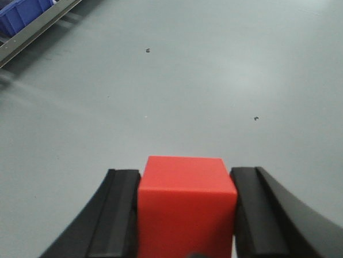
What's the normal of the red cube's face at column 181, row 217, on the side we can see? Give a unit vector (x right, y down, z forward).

[0.01, 0.30, -0.96]

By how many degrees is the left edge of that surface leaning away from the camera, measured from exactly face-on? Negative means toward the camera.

-3

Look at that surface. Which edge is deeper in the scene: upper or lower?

lower

